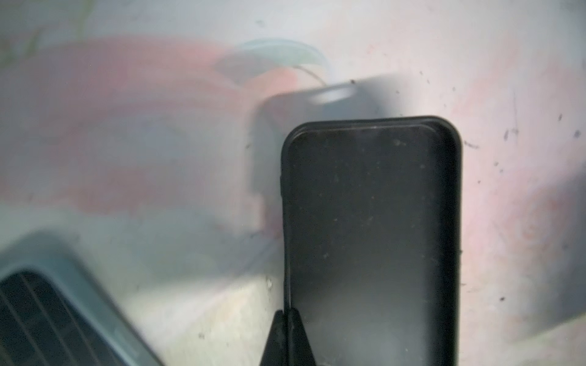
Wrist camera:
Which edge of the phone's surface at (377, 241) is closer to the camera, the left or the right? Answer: left
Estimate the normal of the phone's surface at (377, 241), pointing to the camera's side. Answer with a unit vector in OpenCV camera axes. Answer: [0.14, 0.06, -0.99]
